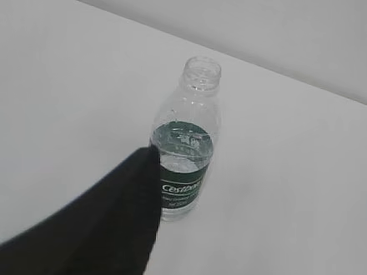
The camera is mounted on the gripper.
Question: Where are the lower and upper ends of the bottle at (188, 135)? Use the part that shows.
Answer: (174, 221) and (200, 56)

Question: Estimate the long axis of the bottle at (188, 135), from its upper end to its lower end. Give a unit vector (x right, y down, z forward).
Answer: [-0.11, 0.82, 0.57]

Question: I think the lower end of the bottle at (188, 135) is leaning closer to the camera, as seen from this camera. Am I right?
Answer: No.

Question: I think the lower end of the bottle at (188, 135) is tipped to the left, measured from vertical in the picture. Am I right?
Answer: Yes.

